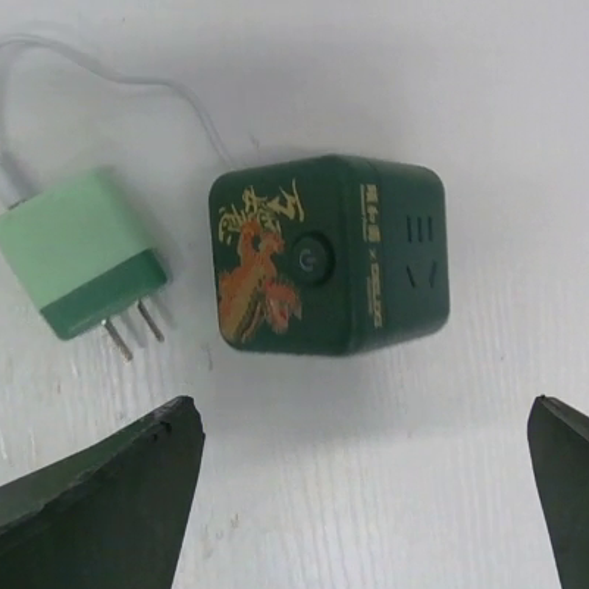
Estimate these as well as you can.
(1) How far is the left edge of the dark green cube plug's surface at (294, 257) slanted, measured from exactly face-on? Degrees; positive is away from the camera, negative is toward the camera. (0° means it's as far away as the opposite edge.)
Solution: 41
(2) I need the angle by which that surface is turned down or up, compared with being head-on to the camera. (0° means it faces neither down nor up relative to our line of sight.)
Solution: down by 2 degrees
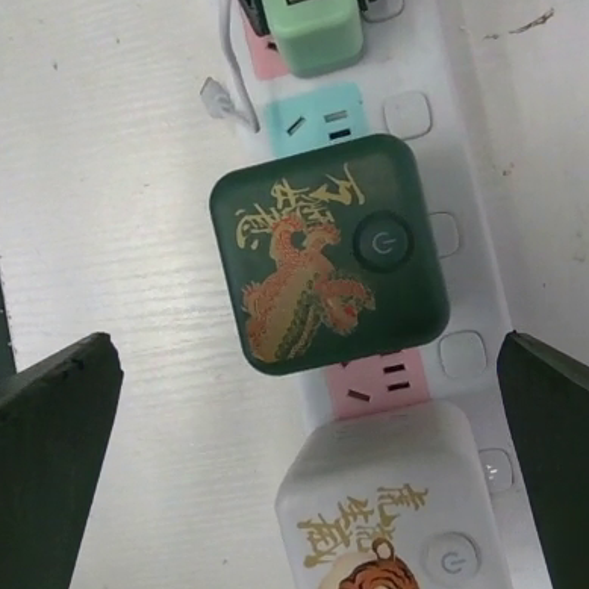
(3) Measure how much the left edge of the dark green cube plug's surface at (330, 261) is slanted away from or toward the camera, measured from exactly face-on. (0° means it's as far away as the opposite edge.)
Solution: away by 5 degrees
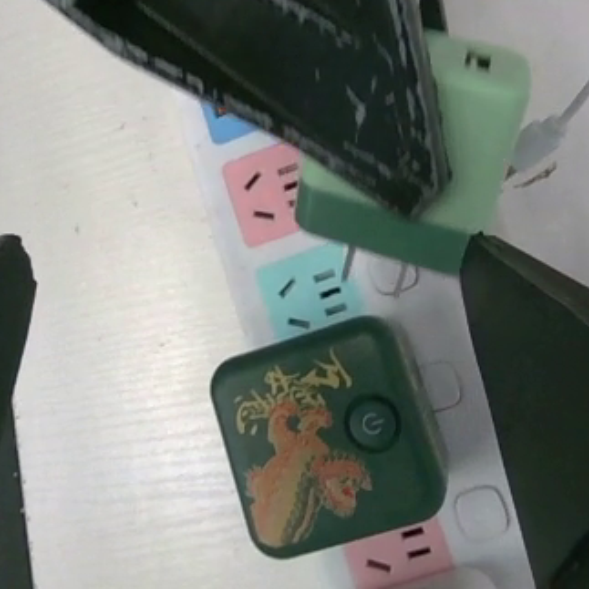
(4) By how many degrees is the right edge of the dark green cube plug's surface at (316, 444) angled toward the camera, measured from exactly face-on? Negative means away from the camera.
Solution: 8
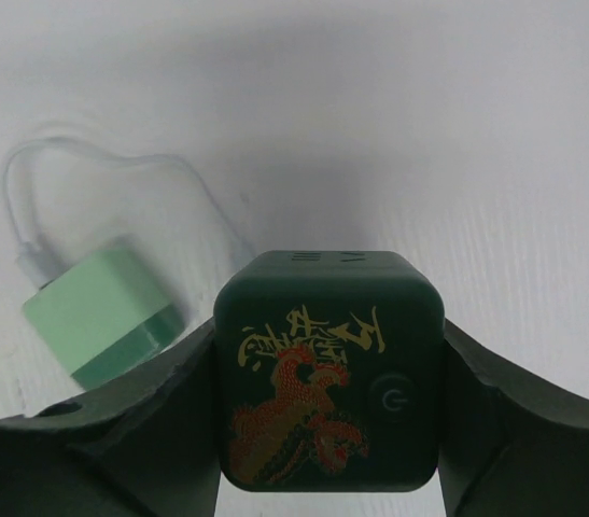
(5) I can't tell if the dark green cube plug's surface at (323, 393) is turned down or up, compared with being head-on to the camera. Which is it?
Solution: down
